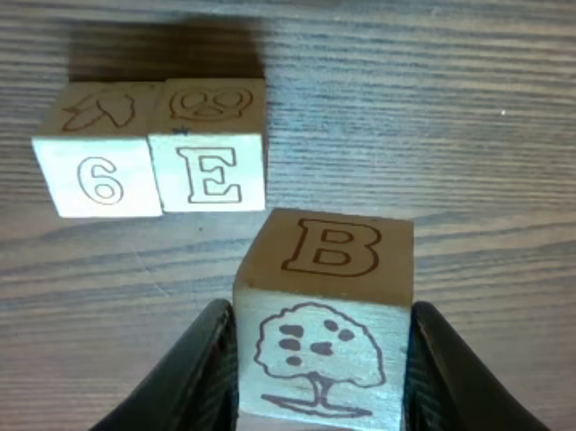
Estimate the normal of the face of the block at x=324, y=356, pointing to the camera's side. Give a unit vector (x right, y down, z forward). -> [-0.20, 0.46, -0.87]
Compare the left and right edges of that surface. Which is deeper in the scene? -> Left.
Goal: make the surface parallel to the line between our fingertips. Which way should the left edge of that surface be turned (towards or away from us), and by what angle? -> Turn it towards us by 8 degrees.
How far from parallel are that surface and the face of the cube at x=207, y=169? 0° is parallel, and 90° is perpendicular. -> 20 degrees.
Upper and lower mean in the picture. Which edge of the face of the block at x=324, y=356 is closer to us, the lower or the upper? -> Upper.
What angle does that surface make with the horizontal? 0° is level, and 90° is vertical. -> 20 degrees.
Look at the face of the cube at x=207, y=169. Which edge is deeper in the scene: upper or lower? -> Lower.
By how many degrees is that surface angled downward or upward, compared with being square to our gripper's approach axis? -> Down by 12 degrees.
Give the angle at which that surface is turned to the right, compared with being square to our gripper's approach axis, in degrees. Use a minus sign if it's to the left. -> 4
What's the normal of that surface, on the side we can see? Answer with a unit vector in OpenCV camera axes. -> [0.01, 0.70, -0.72]
